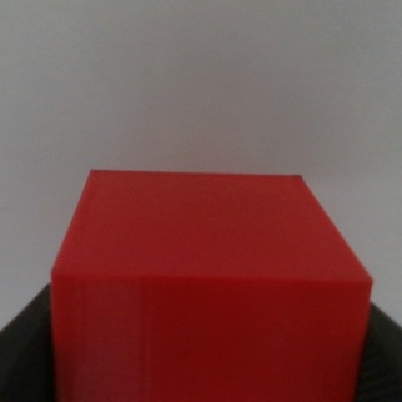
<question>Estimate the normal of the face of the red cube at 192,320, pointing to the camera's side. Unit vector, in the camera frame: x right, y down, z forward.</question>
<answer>x=0.09, y=0.31, z=-0.95</answer>
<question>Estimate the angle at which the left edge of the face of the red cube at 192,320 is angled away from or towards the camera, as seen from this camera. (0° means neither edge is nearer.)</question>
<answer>Towards the camera by 5°.</answer>
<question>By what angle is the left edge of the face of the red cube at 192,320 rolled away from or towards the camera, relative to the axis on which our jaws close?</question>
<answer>Towards the camera by 2°.</answer>
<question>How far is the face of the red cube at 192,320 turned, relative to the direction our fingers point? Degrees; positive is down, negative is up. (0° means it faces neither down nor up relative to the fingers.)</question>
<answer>-5</answer>
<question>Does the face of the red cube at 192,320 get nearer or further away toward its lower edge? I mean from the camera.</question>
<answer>Further away.</answer>
